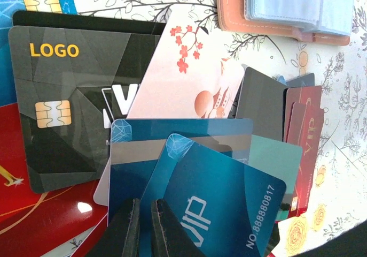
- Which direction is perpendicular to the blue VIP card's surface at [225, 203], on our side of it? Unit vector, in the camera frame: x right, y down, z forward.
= (0.14, -0.12, -0.98)
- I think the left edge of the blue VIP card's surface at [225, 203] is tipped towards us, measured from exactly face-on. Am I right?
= Yes.
